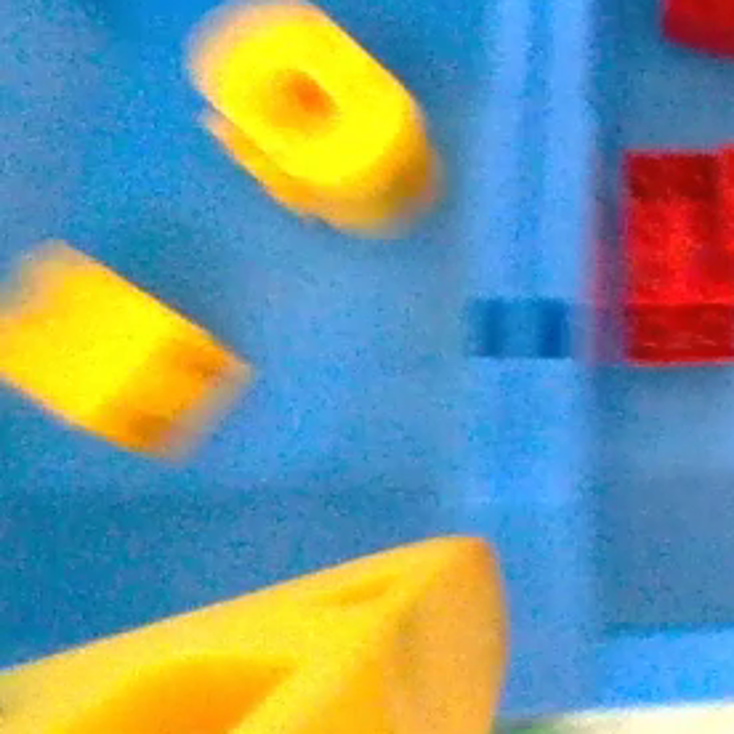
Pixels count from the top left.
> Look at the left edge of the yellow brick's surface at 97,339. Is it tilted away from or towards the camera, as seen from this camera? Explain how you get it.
Normal (right, down, forward): (-0.17, -0.25, -0.95)
Result: away
